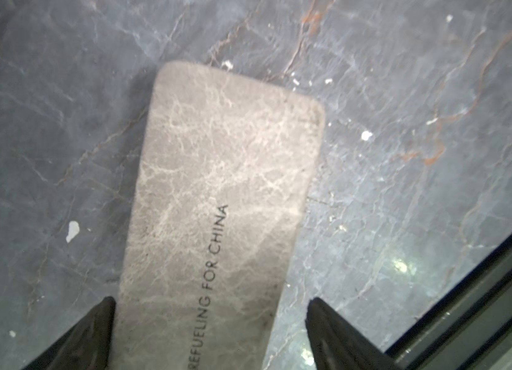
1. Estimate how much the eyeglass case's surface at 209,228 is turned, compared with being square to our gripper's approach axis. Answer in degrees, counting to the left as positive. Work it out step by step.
Normal (right, down, forward): (0.29, 0.08, -0.95)
Fingers: (-0.18, -0.44, 0.88)
Result: -6
